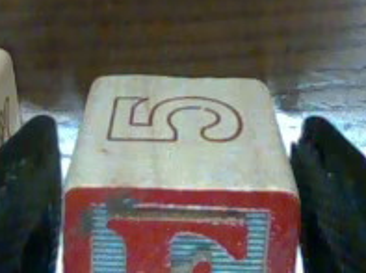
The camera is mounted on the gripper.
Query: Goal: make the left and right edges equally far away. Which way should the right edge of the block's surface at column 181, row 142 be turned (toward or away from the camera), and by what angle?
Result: 0 deg
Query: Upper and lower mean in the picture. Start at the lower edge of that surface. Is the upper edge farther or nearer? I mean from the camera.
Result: farther
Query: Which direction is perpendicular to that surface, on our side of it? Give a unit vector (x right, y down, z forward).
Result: [0.00, -0.87, -0.50]
